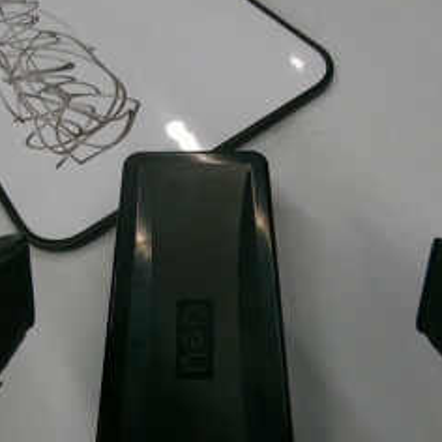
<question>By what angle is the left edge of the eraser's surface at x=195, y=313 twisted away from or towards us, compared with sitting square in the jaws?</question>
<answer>3° away</answer>
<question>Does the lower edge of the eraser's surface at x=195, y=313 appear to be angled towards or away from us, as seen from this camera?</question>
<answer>Towards</answer>
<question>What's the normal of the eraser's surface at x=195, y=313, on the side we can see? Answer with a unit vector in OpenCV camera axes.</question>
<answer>[0.04, -0.45, -0.89]</answer>
